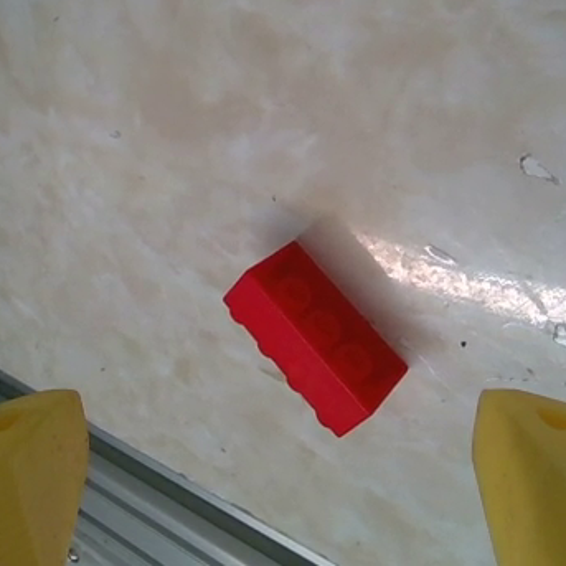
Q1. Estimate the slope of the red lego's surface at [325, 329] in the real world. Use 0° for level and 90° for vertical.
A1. 89 degrees

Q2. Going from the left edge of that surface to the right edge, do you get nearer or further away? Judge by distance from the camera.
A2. further away

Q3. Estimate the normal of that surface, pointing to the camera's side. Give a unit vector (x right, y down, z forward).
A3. (0.50, -0.54, -0.67)

